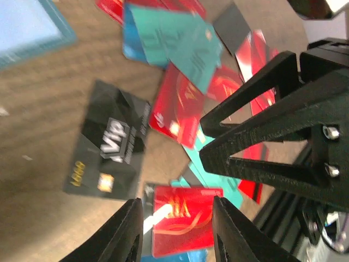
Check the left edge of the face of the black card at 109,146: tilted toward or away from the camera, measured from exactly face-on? toward the camera
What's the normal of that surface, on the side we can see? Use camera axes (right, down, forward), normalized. x=0.62, y=-0.18, z=-0.76
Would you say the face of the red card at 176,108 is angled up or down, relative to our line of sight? up
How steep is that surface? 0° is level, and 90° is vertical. 0°
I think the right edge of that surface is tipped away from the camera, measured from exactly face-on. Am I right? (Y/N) Y
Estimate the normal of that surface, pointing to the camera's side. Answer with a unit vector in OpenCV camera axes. x=0.62, y=-0.18, z=-0.77
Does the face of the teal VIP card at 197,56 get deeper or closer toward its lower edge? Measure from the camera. closer
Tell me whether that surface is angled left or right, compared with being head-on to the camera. right
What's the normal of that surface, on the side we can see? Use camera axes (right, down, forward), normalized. x=0.62, y=-0.17, z=-0.76
